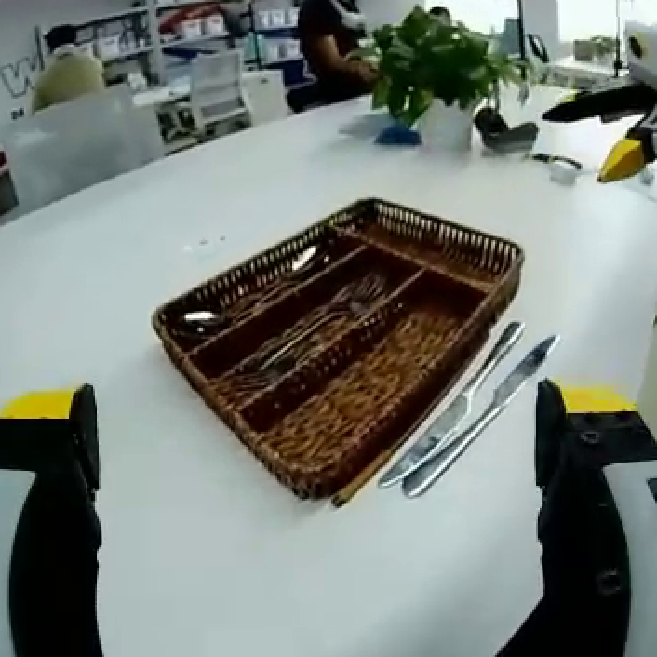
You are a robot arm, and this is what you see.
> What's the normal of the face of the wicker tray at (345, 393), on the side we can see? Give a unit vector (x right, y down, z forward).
(-0.07, -0.71, -0.70)
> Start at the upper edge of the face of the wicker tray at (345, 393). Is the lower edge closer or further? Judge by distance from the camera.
closer
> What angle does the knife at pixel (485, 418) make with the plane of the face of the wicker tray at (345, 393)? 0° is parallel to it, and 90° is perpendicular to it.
1 degree
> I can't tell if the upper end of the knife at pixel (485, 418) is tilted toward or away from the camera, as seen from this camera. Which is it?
away
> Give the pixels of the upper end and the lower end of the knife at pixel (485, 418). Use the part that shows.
(553, 332) and (406, 494)
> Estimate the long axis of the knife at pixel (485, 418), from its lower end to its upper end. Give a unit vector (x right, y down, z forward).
(0.78, -0.47, 0.42)
